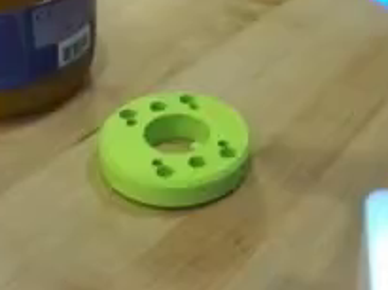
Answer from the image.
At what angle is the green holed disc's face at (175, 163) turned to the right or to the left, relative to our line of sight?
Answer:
to the left by 2 deg
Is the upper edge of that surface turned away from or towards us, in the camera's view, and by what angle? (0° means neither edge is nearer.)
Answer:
away from us by 49 deg
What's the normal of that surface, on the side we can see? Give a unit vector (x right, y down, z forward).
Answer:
[0.00, -0.77, -0.64]
